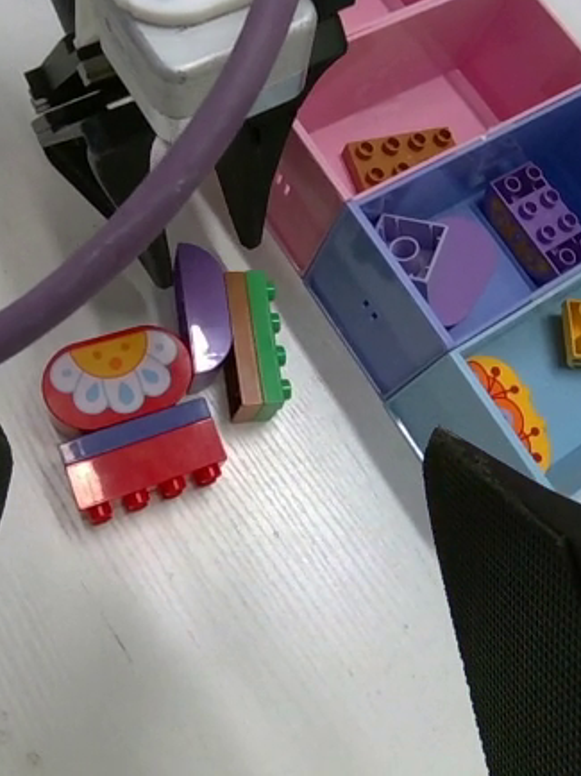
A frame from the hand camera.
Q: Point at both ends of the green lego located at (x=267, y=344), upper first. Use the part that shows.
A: (x=257, y=270) and (x=278, y=418)
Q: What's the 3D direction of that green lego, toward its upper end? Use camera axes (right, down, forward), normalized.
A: x=-0.15, y=-0.95, z=0.27
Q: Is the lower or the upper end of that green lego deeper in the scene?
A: upper
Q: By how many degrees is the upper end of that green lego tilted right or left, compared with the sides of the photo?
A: 8° left
